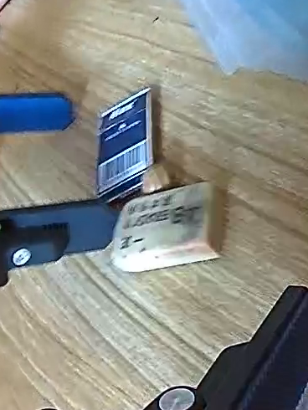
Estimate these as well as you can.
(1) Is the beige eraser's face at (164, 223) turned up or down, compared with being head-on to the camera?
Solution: up
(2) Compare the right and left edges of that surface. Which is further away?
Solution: the left edge
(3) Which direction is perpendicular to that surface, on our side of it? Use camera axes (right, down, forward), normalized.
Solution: x=-0.55, y=-0.52, z=-0.65
